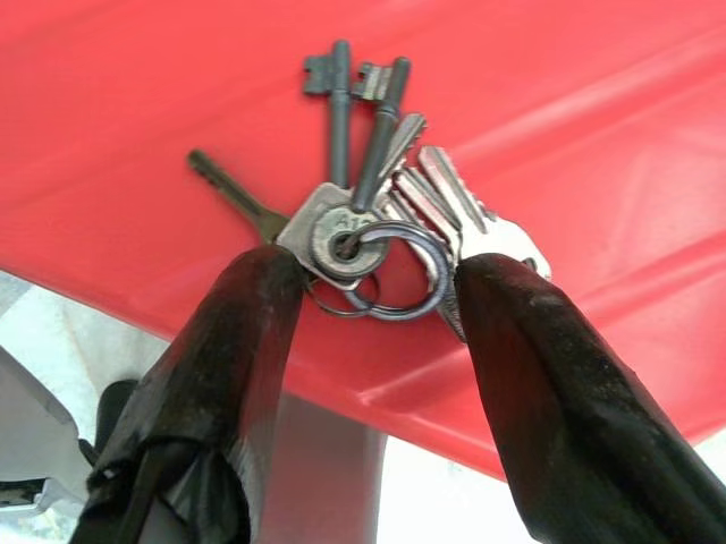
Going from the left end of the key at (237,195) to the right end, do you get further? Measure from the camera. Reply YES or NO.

NO

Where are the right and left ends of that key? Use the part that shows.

(281,234) and (190,153)

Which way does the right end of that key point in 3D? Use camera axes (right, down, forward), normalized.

x=0.75, y=0.65, z=-0.13

